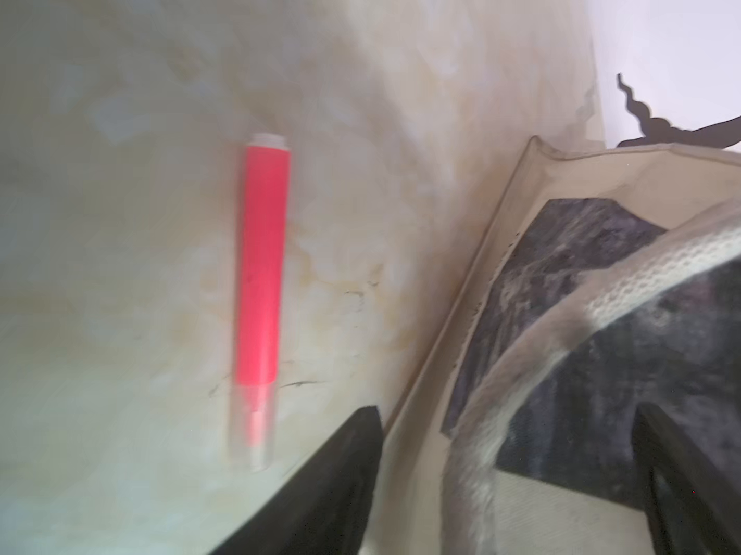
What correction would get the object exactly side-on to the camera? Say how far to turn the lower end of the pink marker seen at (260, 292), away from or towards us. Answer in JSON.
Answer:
{"turn": "towards", "degrees": 18}
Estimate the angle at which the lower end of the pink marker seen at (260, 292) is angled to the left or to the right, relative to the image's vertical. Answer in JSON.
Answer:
{"direction": "left", "degrees": 2}
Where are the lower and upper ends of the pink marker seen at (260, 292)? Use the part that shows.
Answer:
(252, 472) and (267, 134)
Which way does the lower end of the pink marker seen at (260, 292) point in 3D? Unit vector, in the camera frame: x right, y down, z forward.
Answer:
[-0.04, 0.97, 0.24]
